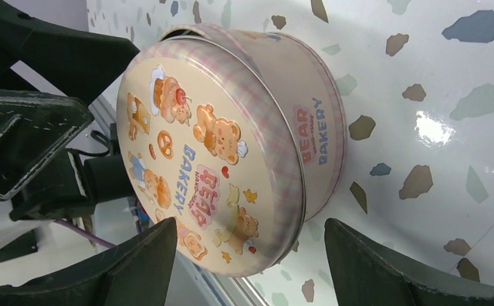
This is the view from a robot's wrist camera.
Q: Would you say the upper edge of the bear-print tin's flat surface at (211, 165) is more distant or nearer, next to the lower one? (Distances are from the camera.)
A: Nearer
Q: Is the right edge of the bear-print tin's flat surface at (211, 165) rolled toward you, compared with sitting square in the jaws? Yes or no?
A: Yes
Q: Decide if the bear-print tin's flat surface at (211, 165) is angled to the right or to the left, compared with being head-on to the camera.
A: To the left
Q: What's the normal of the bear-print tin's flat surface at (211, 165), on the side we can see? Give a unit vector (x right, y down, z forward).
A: (-0.63, 0.30, -0.71)
